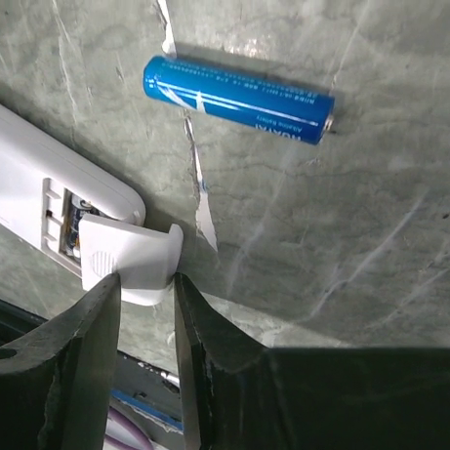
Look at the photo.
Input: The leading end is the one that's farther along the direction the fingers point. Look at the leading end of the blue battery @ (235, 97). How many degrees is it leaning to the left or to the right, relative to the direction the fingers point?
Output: to the left by 59°
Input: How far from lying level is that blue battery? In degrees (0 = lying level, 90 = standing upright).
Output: 0°
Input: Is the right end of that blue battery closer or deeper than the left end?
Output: closer
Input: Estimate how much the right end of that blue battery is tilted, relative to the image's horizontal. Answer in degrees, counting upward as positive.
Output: -16
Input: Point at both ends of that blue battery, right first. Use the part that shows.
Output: (330, 124) and (144, 71)
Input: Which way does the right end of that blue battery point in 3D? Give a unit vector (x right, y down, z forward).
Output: [0.90, 0.38, -0.21]
